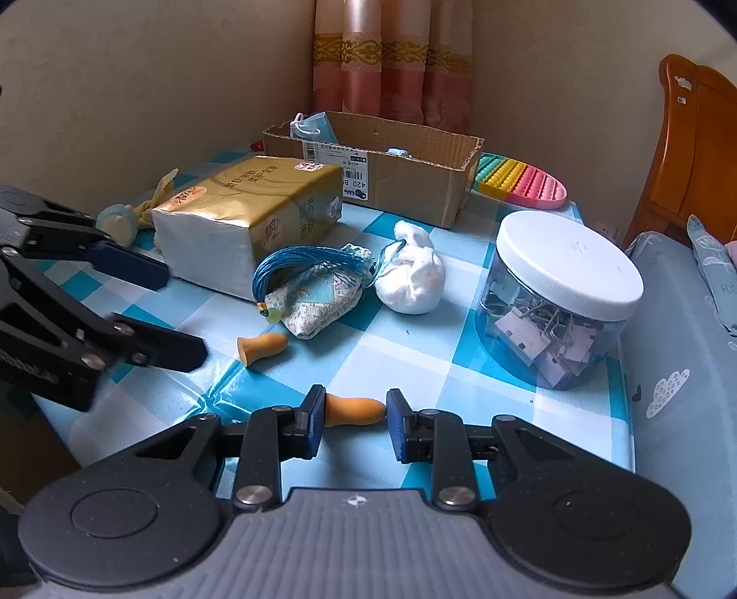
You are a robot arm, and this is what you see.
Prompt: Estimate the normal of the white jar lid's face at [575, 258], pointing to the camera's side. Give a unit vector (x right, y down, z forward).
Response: x=0.04, y=-0.77, z=-0.64

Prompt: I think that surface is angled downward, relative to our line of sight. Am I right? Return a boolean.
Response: False

